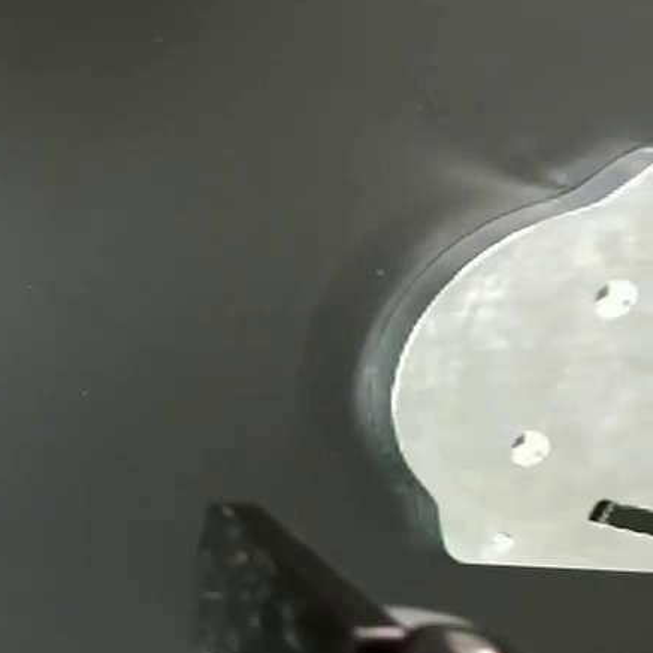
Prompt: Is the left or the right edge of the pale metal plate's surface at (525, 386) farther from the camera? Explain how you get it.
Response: Normal (right, down, forward): x=0.43, y=0.29, z=-0.86
Result: right

